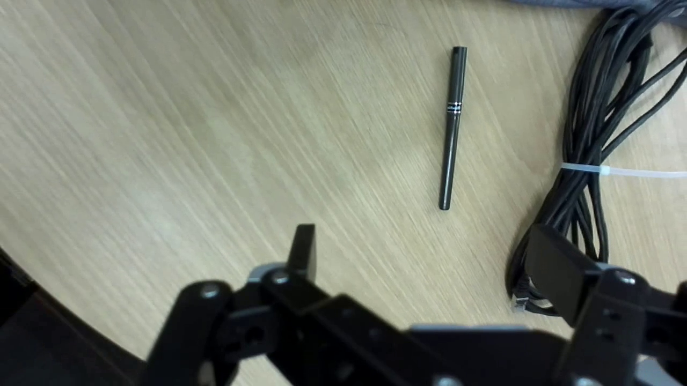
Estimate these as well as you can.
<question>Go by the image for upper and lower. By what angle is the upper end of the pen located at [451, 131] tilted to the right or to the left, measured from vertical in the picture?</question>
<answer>Right by 6 degrees</answer>
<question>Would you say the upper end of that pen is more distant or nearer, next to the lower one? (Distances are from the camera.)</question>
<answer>Nearer</answer>
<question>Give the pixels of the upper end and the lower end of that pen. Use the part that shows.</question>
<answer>[460, 46] and [443, 210]</answer>
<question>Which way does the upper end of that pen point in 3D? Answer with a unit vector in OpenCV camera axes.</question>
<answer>x=0.01, y=-0.95, z=-0.30</answer>
